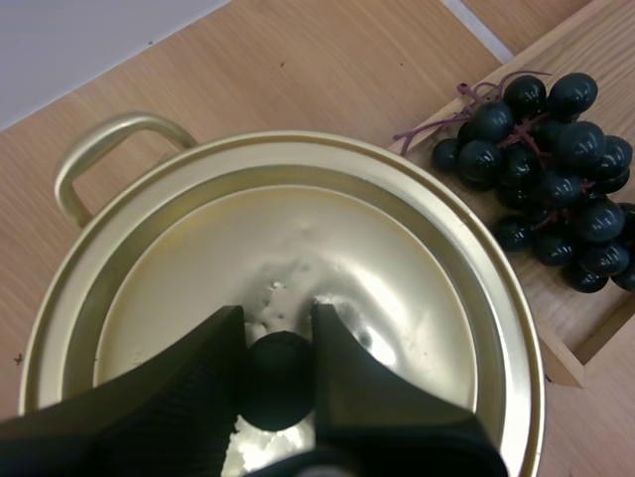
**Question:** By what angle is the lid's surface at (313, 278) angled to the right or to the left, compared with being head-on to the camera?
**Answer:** To the right by 2 degrees.

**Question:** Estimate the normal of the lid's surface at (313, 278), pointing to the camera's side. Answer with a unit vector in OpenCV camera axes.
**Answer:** [0.05, -0.14, -0.99]

